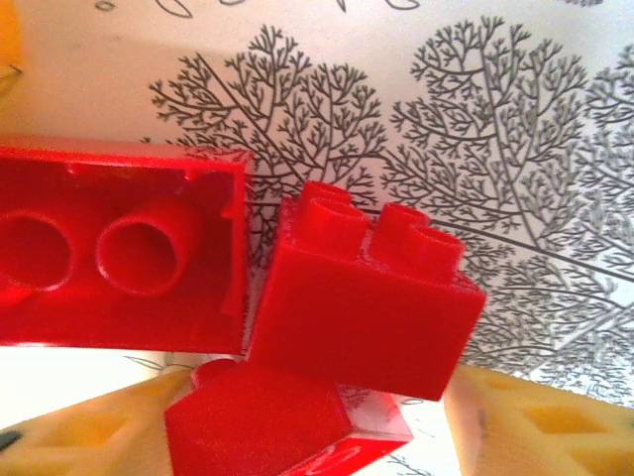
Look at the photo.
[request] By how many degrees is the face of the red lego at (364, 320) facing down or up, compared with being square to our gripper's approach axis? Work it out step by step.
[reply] Normal (right, down, forward): [0.07, 0.31, -0.95]
Fingers: [0.00, -0.42, 0.91]
Result: Up by 7 degrees.
